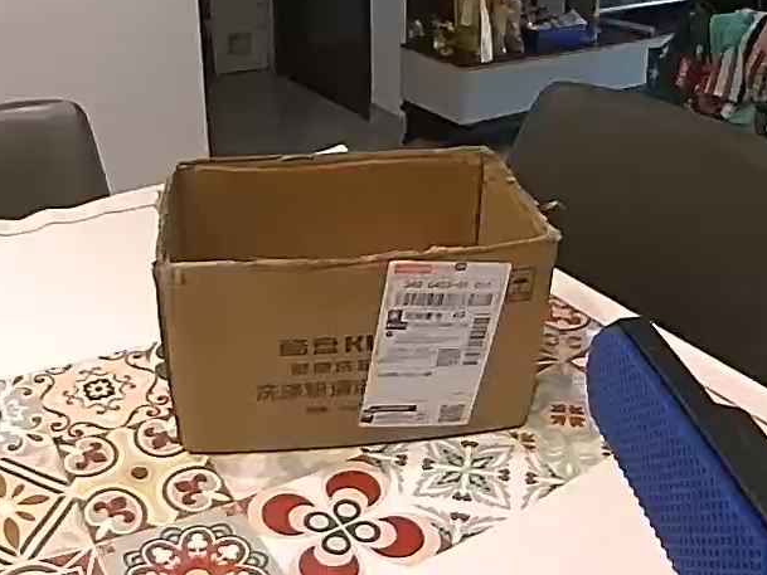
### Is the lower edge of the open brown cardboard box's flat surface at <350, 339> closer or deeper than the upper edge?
Deeper.

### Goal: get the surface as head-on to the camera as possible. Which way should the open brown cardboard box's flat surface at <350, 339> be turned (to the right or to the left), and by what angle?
Turn it to the left by 9°.

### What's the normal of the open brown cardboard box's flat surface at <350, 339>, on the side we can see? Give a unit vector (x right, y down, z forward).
(0.17, 0.54, -0.82)

